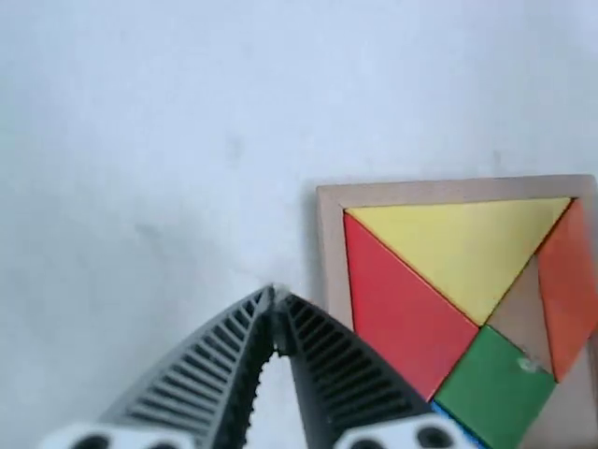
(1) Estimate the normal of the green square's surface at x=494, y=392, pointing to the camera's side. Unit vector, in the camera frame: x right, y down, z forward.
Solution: [0.08, -0.14, -0.99]
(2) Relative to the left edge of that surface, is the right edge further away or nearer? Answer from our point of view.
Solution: further away
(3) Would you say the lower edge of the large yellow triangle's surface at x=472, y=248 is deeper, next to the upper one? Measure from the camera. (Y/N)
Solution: N
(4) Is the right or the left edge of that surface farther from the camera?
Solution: the right edge
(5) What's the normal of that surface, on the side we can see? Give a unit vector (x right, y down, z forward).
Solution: [0.08, -0.18, -0.98]
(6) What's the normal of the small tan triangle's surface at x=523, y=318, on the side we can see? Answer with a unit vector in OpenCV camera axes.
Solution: [0.10, -0.15, -0.98]
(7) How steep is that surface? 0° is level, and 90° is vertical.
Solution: 1°
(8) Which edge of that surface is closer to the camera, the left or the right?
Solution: the left edge
